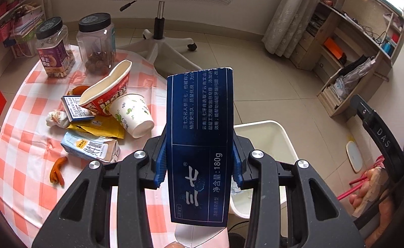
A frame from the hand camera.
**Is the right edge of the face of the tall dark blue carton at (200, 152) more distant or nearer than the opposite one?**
nearer

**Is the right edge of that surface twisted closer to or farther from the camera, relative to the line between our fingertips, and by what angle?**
closer to the camera by 11°

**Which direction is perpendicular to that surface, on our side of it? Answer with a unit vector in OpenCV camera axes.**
x=-0.15, y=0.04, z=-0.99

